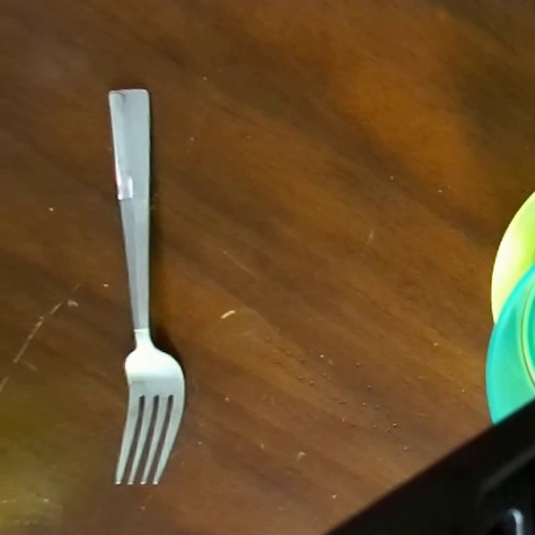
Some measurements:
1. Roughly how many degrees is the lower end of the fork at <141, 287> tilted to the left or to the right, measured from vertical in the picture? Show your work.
Ends: lower <157, 483>; upper <125, 88>
Result: to the right by 5°
